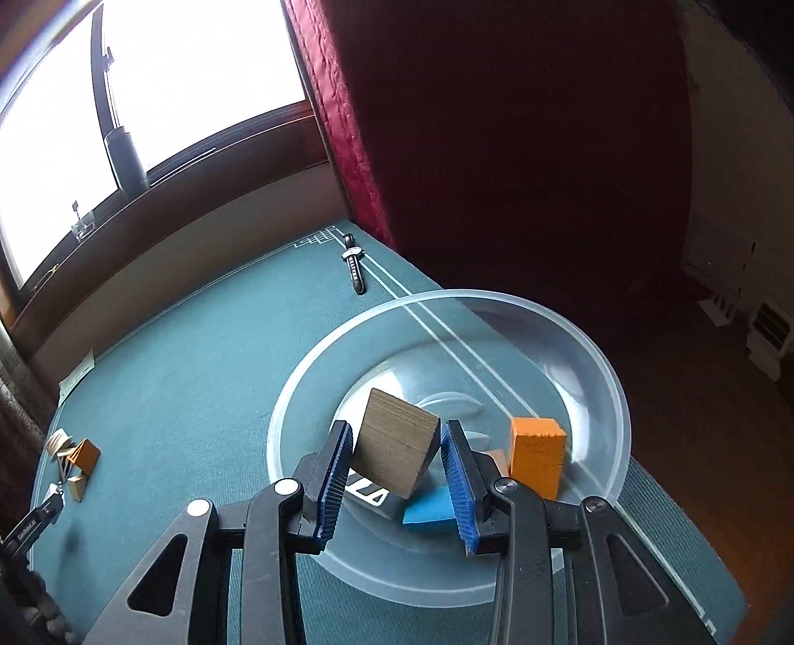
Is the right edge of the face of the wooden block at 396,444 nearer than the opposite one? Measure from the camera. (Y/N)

Y

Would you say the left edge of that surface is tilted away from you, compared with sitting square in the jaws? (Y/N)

Y

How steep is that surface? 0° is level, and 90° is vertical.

46°

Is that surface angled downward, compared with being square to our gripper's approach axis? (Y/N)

N

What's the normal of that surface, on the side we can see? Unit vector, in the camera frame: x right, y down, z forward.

(-0.31, -0.07, -0.95)

